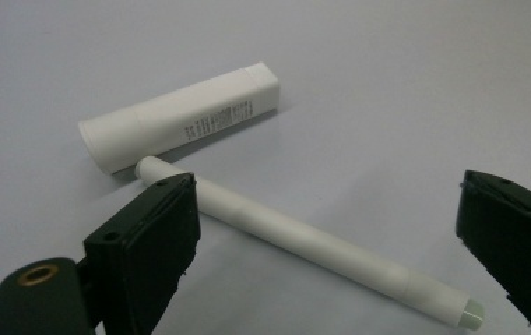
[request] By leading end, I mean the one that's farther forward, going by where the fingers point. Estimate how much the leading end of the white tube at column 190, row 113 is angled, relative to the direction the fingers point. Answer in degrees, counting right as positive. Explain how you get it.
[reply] Ends: right column 278, row 80; left column 90, row 152
Axis, left to right (right, down, forward): (0.84, -0.43, 0.32)
Fingers: (0.10, -0.30, 0.95)
Result: 57
